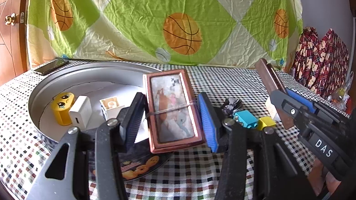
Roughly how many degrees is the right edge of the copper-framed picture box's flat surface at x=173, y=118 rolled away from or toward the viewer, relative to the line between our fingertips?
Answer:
Away from the viewer by 3°
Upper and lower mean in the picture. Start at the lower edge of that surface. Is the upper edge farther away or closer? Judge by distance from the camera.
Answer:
Farther away
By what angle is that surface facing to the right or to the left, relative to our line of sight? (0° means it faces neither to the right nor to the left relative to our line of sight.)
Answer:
To the right by 5°
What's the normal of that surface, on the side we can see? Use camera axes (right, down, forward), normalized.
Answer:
[0.11, -0.35, -0.93]
